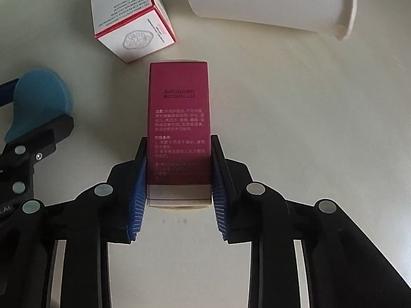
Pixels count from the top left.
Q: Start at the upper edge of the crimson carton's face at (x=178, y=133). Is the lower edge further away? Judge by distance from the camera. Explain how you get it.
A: Normal (right, down, forward): (-0.05, -0.12, -0.99)
Result: No
